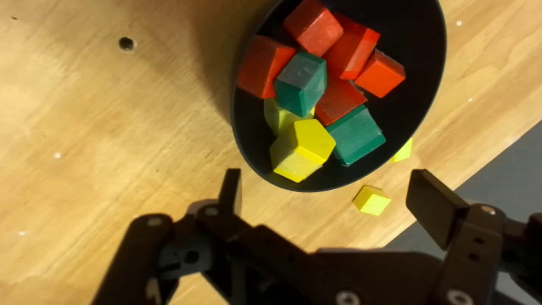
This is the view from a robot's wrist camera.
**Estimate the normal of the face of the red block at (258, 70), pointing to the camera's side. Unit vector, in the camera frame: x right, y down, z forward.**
[-0.45, 0.15, -0.88]

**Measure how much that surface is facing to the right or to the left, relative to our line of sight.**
29 degrees to the left

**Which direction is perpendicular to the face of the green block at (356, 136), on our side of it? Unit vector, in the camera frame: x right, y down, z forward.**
[0.02, 0.04, -1.00]

